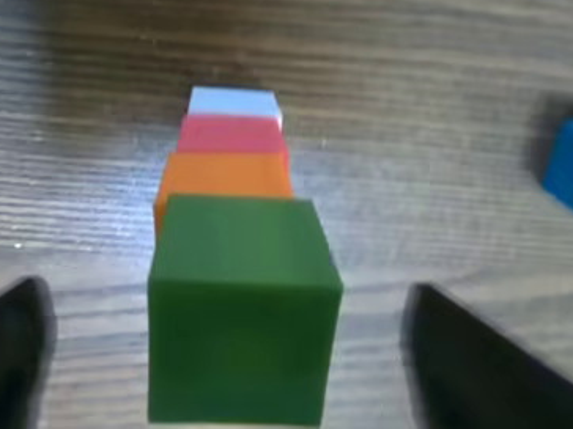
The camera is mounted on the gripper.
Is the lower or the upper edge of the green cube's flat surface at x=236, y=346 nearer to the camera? the upper edge
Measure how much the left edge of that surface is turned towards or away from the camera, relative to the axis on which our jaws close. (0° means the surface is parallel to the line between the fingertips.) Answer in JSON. {"direction": "none", "degrees": 0}
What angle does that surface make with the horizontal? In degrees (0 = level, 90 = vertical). 2 degrees
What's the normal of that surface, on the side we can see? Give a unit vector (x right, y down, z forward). [0.09, 0.42, -0.90]
